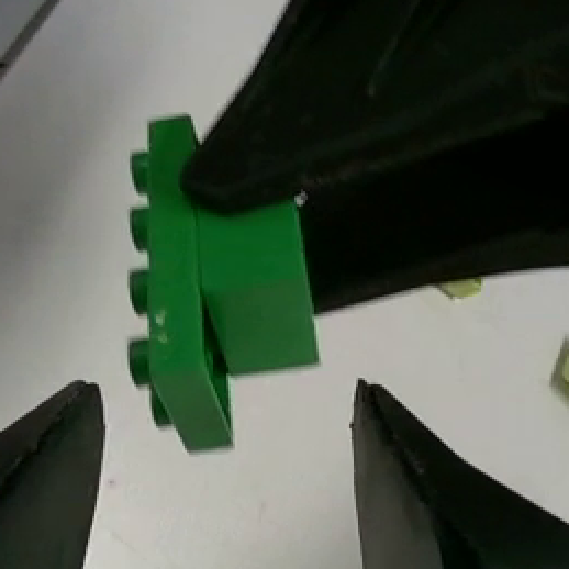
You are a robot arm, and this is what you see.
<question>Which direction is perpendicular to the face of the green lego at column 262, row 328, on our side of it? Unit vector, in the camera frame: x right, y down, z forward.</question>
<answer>[0.11, 0.76, -0.64]</answer>
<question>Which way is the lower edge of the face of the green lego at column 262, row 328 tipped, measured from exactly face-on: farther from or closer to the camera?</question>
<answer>farther</answer>
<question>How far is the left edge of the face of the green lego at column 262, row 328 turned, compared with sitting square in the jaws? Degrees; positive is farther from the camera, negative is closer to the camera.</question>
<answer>-6</answer>
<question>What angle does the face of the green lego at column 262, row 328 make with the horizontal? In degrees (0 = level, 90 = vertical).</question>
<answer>73°</answer>
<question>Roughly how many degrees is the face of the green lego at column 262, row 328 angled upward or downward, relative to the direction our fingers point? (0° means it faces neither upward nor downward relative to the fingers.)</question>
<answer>1° down</answer>
